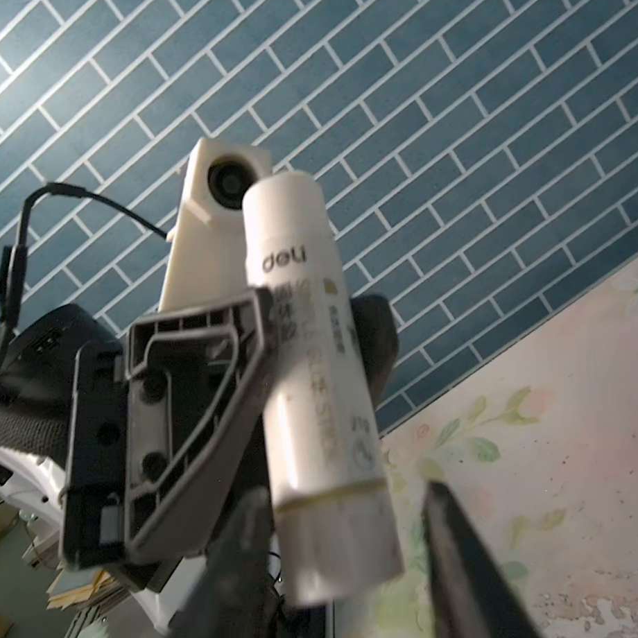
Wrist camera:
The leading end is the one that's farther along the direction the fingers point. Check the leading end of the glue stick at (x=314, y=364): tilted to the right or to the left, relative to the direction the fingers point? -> left
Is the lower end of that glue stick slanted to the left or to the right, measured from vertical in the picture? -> right
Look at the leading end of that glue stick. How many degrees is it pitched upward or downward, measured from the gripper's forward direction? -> 36 deg up
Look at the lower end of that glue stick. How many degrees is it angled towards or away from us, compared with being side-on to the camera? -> 16 deg towards
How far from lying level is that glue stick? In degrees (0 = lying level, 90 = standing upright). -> 43 deg
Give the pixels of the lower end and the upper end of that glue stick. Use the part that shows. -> (x=352, y=597) and (x=284, y=171)
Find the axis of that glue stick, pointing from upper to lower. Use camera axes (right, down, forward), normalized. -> [0.17, 0.93, -0.32]
